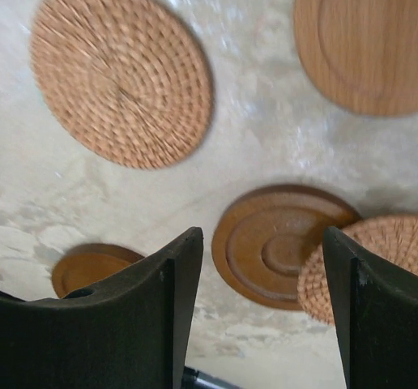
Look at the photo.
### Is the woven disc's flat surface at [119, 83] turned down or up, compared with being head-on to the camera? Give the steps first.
Normal (right, down, forward): x=-0.27, y=0.55, z=-0.79
Result: Down

